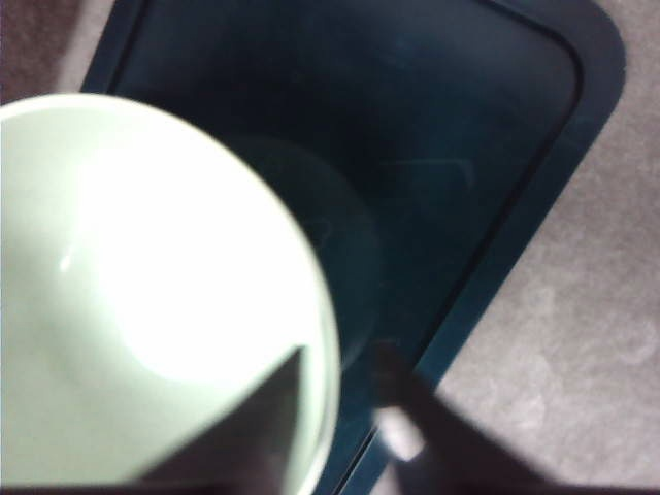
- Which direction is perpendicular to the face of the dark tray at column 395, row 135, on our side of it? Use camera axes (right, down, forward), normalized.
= x=-0.20, y=0.14, z=-0.97
